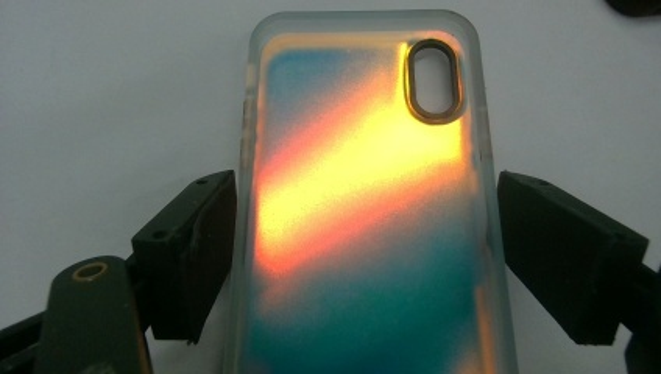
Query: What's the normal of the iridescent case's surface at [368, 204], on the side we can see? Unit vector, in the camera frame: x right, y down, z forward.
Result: x=-0.03, y=-0.26, z=-0.97
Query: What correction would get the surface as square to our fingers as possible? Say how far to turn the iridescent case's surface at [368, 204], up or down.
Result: turn it down by 33°
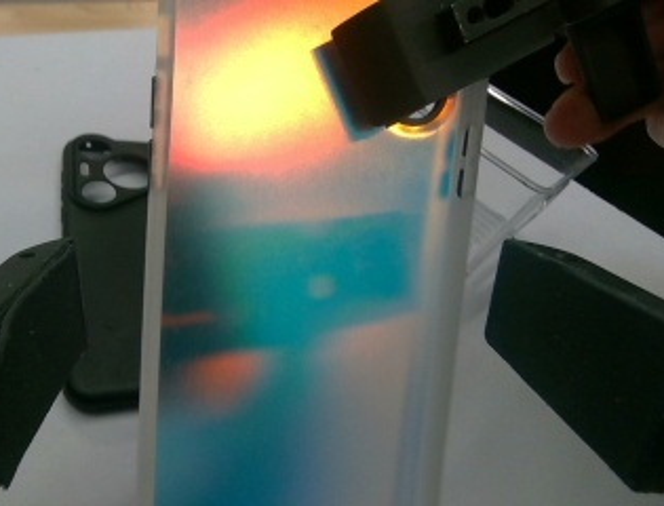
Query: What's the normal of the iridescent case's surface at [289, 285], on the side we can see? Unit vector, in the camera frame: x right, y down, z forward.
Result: x=0.37, y=0.15, z=-0.92
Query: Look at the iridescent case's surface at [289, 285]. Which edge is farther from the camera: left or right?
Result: the right edge
